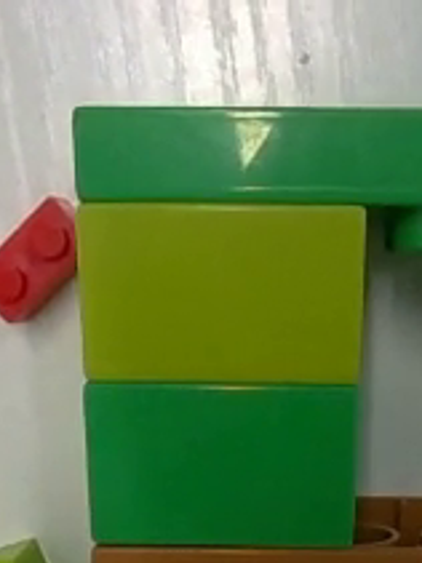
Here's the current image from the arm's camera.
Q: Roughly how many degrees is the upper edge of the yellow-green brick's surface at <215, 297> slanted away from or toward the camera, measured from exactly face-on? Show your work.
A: Normal (right, down, forward): (-0.12, 0.02, -0.99)
Result: 2 degrees toward
